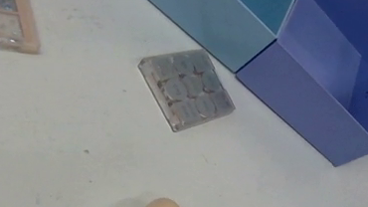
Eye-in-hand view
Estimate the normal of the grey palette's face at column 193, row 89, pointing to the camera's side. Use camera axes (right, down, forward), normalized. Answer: [0.46, -0.44, -0.77]
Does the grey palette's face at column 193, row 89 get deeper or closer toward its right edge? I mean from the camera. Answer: Deeper.
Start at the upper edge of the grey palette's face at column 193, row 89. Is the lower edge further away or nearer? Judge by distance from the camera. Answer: Nearer.
